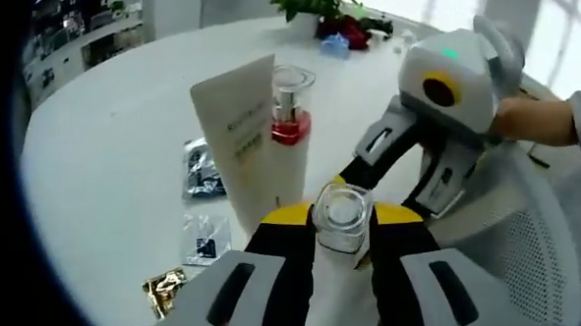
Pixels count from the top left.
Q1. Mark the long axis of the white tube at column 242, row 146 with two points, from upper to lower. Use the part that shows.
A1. column 233, row 56 and column 262, row 234

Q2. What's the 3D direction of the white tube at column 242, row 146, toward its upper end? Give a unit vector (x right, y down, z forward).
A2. x=0.01, y=-0.72, z=-0.69

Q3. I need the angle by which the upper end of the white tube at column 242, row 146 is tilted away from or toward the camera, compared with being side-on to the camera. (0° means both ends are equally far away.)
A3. Toward by 47°.

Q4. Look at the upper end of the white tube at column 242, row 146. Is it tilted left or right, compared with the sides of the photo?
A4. Left.

